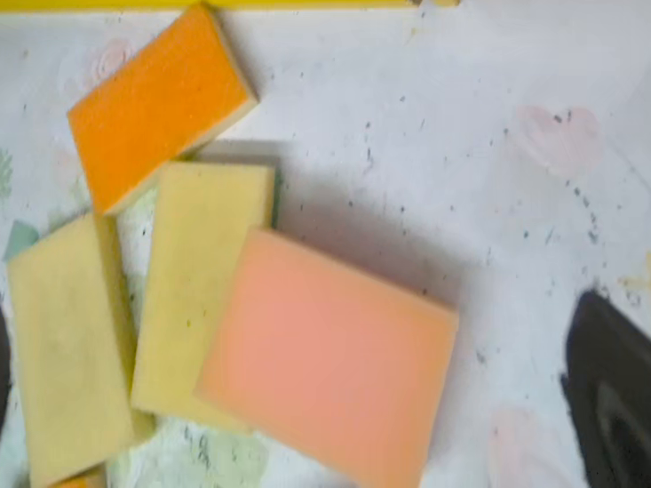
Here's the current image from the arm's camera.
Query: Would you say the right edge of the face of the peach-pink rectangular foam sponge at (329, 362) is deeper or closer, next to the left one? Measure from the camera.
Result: Closer.
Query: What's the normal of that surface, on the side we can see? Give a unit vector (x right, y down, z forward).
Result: x=-0.15, y=0.06, z=-0.99
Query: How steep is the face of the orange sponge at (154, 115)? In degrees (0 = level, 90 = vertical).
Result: 2 deg.
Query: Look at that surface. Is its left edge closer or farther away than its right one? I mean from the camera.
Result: Farther away.
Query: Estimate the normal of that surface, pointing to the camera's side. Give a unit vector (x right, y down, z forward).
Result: x=-0.35, y=0.04, z=-0.93
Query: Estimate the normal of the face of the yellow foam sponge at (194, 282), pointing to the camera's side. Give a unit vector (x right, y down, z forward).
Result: x=-0.37, y=0.05, z=-0.93
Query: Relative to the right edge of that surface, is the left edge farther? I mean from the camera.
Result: Yep.
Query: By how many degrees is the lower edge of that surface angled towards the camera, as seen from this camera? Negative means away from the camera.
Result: -5
